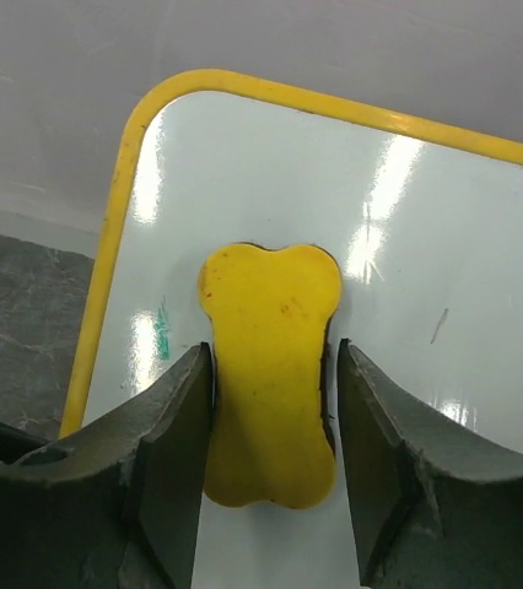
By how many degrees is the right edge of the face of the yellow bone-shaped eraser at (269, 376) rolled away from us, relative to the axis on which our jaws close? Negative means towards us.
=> -1
